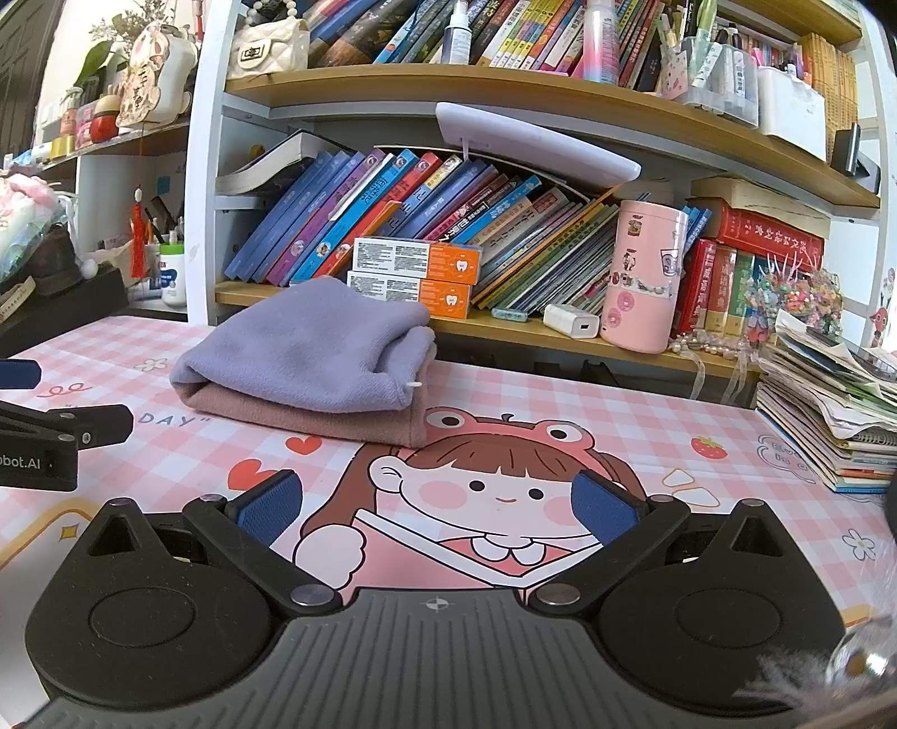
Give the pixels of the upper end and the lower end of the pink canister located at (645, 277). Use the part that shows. (652, 203) and (634, 352)
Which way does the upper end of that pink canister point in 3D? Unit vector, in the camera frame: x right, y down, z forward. [0.06, -0.95, -0.30]
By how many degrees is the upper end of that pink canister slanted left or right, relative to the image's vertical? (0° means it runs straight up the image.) 7° right
